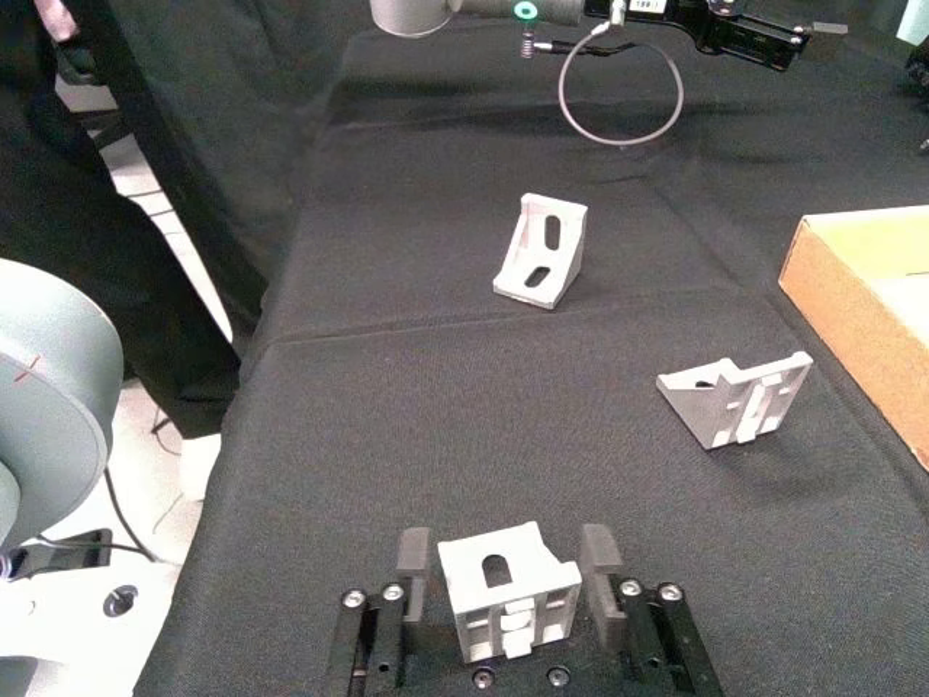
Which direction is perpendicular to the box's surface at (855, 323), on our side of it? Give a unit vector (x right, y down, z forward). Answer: (-1.00, 0.09, -0.02)
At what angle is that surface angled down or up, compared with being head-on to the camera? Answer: 8° down
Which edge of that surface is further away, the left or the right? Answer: The left edge
